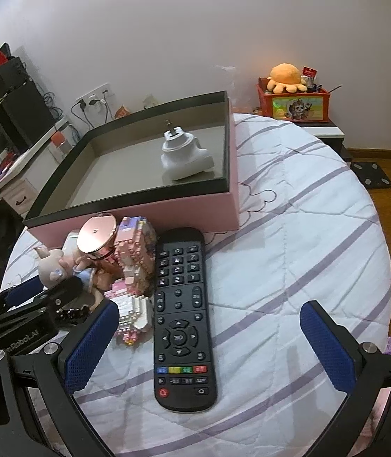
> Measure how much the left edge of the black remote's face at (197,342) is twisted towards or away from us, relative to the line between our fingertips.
13° away from us
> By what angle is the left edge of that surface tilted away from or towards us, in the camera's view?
15° away from us
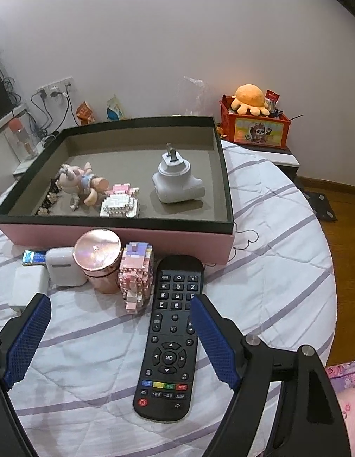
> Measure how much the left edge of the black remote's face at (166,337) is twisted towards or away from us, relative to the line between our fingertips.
17° away from us
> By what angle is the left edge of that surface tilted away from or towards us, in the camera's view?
5° away from us
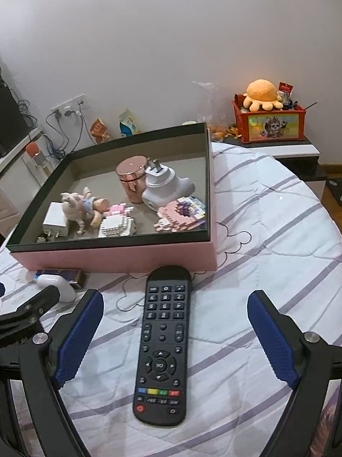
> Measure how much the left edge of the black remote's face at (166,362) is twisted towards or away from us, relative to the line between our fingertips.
16° away from us
